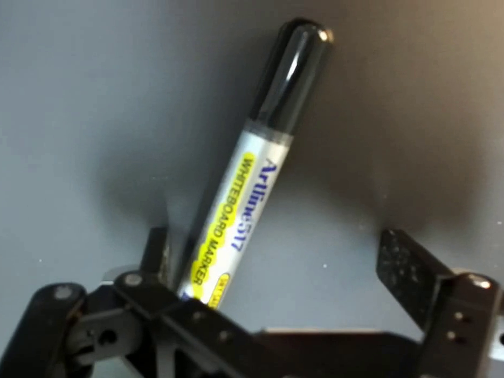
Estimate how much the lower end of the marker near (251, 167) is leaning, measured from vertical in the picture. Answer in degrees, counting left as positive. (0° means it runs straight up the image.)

21

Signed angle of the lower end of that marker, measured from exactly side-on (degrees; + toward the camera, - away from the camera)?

-8

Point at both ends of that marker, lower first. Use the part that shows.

(199, 303) and (308, 20)

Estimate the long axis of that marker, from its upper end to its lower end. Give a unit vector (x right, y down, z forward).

(-0.36, 0.92, 0.17)

